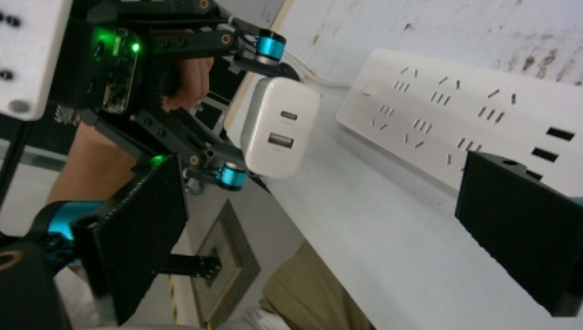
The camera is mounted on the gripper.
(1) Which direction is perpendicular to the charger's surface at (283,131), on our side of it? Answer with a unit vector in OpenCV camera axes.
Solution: x=0.13, y=0.20, z=-0.97
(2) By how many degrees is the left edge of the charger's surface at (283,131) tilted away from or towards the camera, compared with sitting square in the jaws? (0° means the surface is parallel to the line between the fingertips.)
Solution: Towards by 7°
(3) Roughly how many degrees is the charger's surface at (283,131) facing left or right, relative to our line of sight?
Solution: Right by 6°
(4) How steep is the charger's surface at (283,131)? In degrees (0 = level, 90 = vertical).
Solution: 65°
